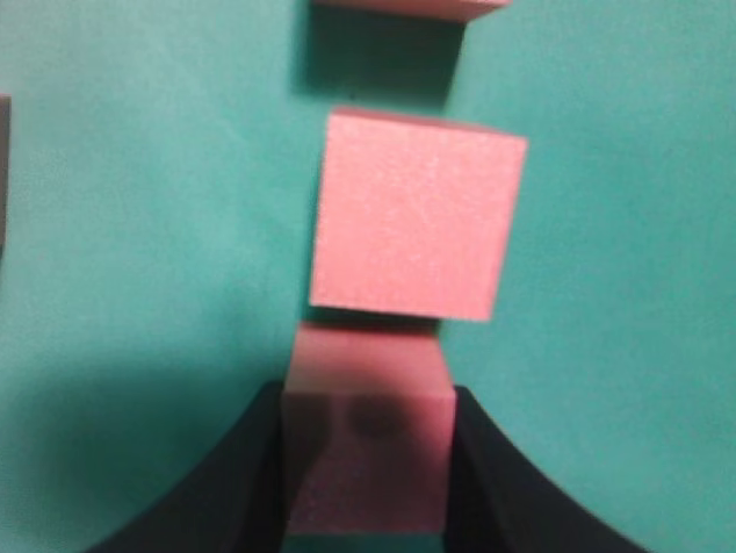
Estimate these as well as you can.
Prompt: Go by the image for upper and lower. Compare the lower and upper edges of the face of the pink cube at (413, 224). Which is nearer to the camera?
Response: the upper edge

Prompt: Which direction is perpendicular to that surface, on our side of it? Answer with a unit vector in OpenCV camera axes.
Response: [0.07, 0.30, -0.95]

